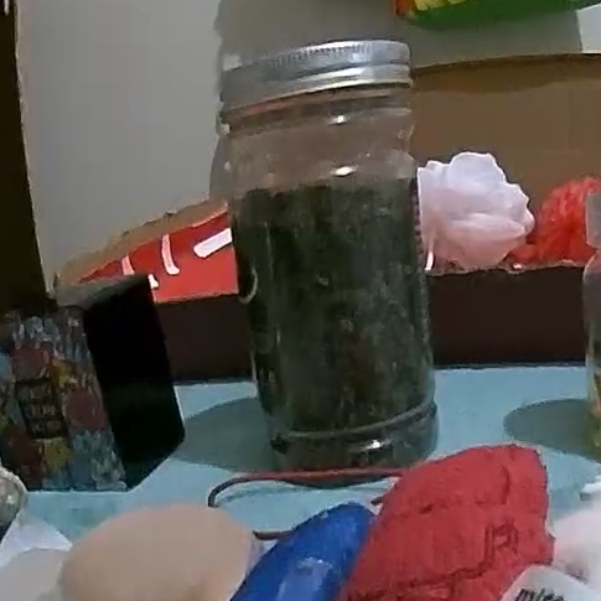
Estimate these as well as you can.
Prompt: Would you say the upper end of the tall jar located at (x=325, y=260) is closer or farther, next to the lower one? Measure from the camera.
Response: Closer.

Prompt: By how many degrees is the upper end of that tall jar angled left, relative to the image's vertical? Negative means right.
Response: 7

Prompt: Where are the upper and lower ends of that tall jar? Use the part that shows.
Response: (x=307, y=46) and (x=358, y=475)

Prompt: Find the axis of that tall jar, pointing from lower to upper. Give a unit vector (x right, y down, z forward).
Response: (-0.16, -0.97, -0.20)

